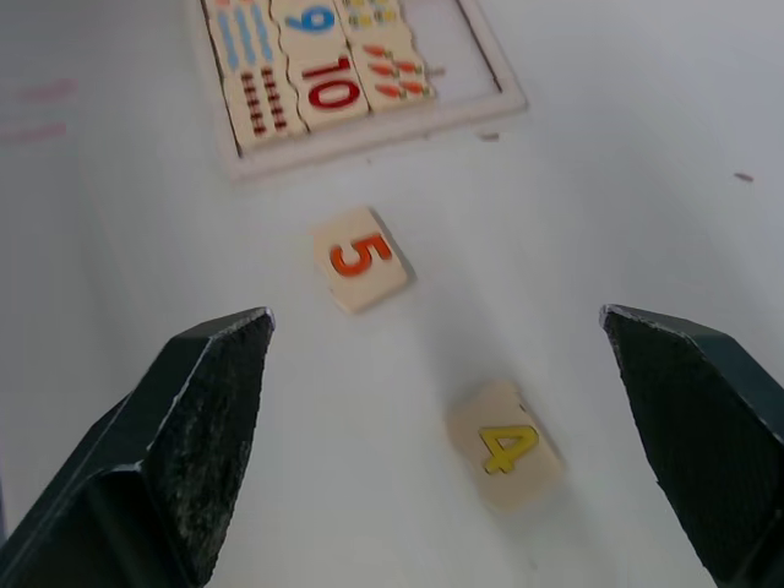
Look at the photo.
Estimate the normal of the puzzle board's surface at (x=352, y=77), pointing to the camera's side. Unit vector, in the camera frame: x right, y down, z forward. (0.06, -0.27, -0.96)
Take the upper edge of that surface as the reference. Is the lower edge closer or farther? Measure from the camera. Closer
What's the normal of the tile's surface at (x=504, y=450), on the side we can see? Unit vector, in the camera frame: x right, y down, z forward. (0.02, -0.29, -0.96)
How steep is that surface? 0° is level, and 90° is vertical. 1 deg
